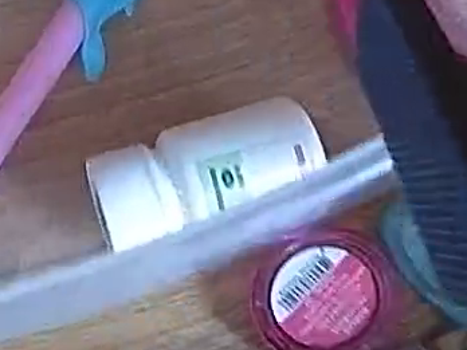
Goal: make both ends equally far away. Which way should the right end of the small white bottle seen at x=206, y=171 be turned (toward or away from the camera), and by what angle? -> Turn it 9° toward the camera
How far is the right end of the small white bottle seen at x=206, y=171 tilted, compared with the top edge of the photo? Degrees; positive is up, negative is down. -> 22
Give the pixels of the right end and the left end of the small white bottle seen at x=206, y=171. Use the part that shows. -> x=314, y=125 and x=96, y=212
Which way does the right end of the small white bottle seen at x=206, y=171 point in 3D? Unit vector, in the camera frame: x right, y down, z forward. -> (0.91, -0.38, 0.18)
